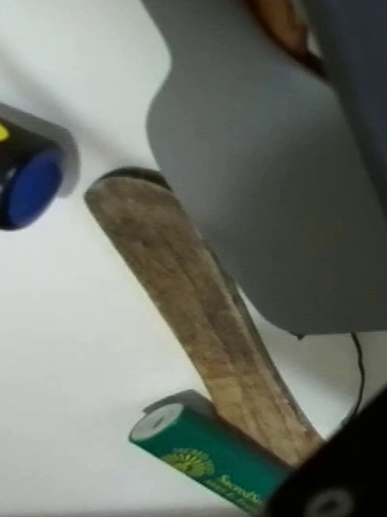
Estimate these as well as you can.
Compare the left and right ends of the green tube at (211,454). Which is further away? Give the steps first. Ends: right (275,493); left (143,414)
Axis, left to right (right, down, forward): (0.72, 0.64, 0.27)
Result: right
